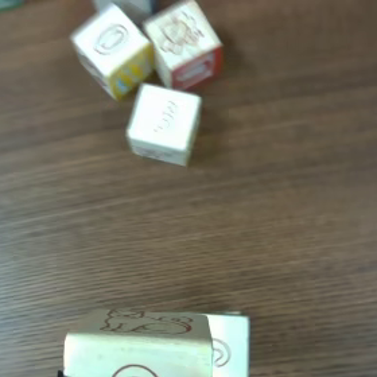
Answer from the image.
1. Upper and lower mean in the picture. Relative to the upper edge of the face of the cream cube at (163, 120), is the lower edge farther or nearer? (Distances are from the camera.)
Nearer.
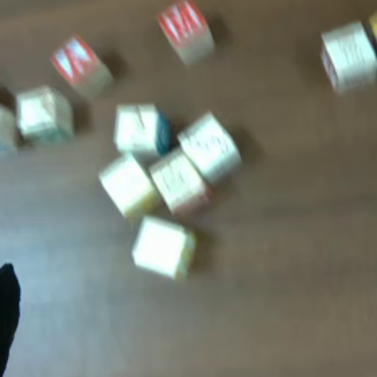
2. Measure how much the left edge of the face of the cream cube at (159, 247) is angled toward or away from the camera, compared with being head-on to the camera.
Away from the camera by 17°.
